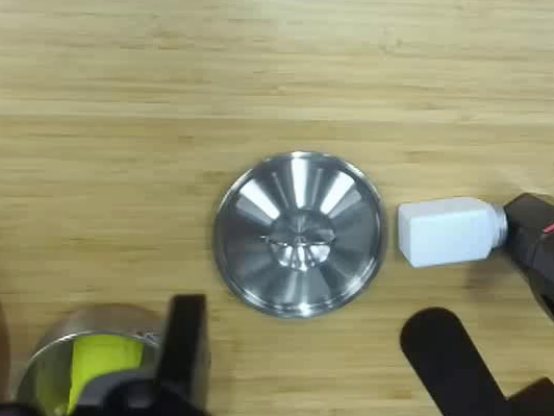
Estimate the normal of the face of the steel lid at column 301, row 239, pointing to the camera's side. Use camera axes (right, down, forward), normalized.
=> (0.11, 0.30, -0.95)
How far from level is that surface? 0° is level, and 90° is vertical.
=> 0°
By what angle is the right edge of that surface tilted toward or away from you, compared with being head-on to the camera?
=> 9° away
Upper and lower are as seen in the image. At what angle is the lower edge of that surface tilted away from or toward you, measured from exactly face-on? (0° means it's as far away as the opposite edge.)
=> 20° away
